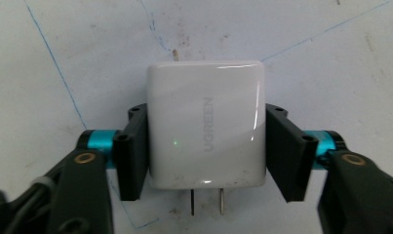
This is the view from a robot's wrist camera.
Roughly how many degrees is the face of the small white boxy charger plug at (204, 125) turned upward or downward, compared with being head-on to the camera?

4 degrees downward

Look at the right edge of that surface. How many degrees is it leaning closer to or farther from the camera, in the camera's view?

5 degrees farther from the camera

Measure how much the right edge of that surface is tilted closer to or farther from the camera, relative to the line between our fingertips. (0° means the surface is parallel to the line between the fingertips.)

0 degrees

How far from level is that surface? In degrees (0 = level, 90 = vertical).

1 degree

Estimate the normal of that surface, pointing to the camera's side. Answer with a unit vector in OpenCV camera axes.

(0.05, 0.04, -1.00)

